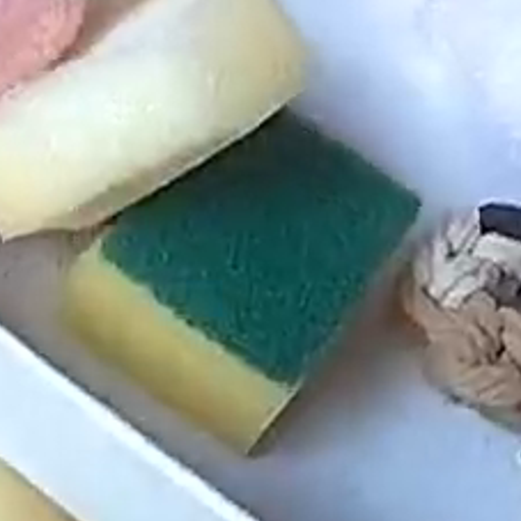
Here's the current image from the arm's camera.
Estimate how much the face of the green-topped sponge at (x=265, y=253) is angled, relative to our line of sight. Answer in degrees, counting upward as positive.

38

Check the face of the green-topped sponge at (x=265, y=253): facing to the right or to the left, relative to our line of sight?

right

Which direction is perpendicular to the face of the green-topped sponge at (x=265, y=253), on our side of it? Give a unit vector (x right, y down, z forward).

x=0.38, y=-0.56, z=-0.74

